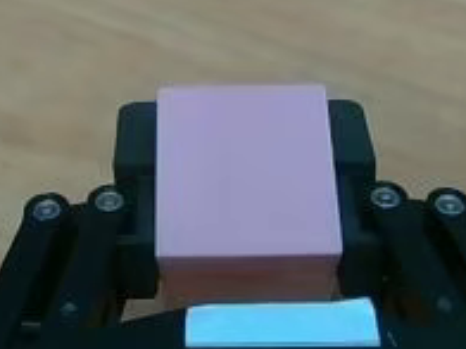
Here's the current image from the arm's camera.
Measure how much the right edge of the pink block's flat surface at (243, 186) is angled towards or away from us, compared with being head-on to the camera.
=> away by 1 degree
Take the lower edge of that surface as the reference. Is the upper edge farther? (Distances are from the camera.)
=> yes
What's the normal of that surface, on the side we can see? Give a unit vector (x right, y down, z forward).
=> [0.01, -0.41, -0.91]
